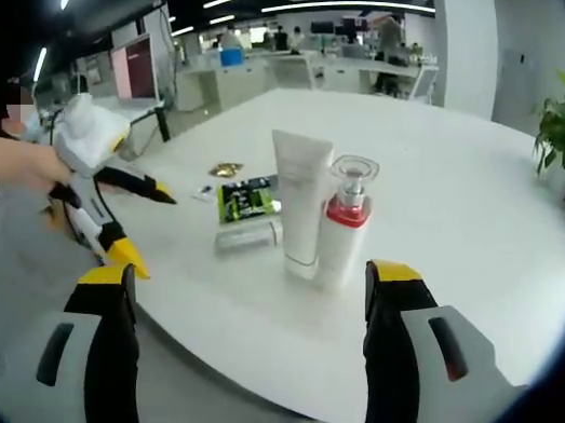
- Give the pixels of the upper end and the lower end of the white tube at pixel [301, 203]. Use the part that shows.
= [304, 129] and [294, 277]
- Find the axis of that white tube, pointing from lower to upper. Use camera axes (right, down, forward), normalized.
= [0.01, -0.78, -0.62]
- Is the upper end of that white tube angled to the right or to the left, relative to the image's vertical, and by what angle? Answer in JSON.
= {"direction": "right", "degrees": 4}
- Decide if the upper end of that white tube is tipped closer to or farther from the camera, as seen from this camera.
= closer
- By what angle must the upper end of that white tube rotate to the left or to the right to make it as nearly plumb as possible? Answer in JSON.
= {"turn": "left", "degrees": 3}
